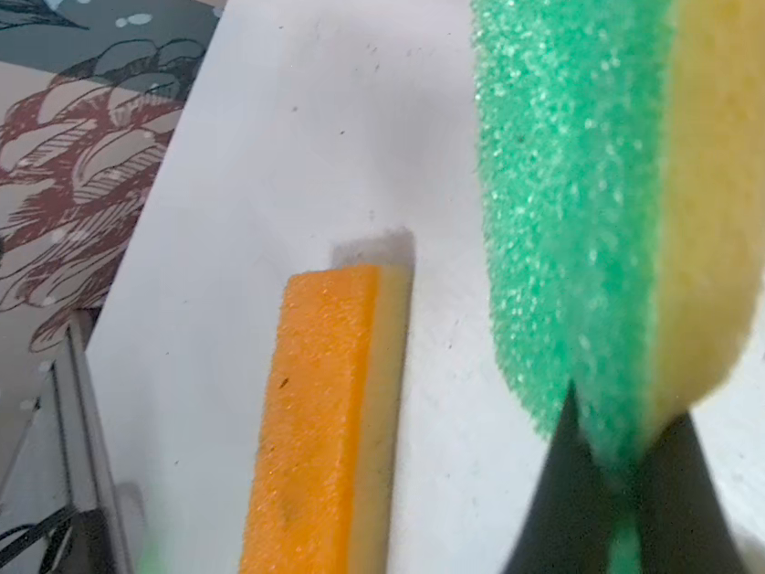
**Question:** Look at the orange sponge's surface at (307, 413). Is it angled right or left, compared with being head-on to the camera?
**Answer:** Left

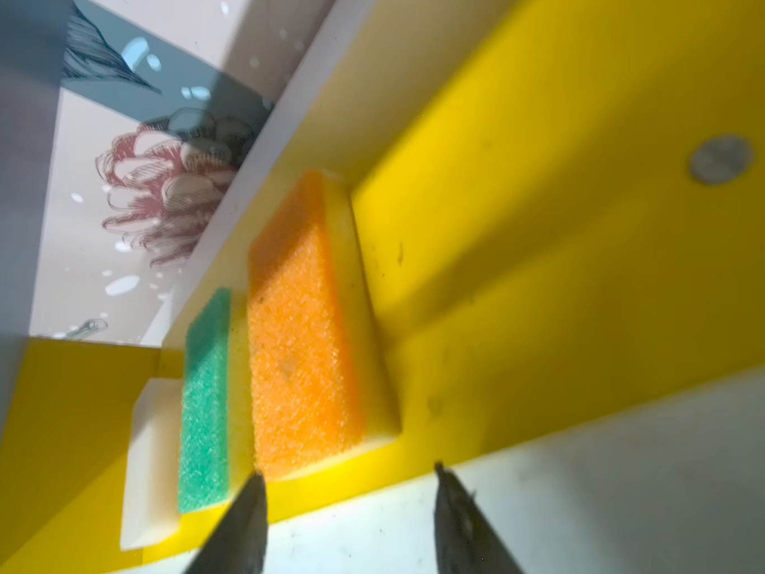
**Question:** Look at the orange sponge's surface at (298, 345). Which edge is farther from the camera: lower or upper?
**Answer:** Upper

